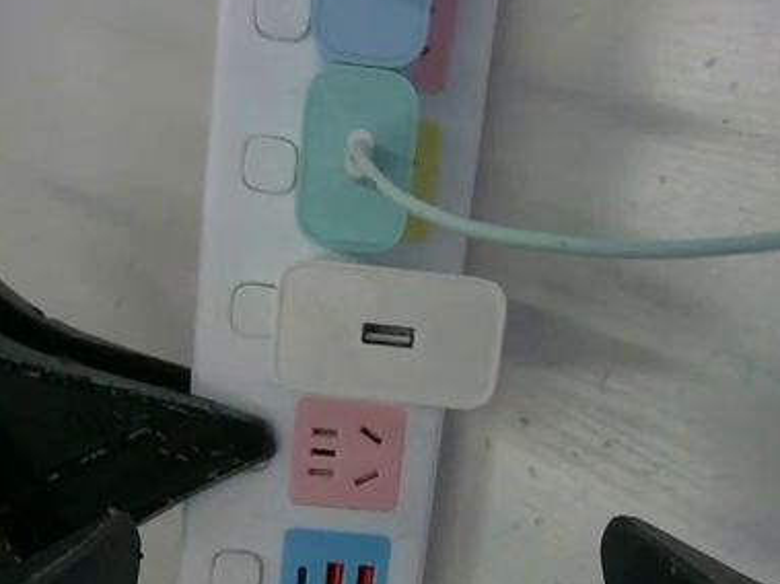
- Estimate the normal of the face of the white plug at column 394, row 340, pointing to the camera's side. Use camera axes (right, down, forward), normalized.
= [-0.09, -0.02, -1.00]
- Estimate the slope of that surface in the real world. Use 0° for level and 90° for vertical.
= 33°
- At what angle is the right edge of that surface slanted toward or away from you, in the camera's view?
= 5° toward me
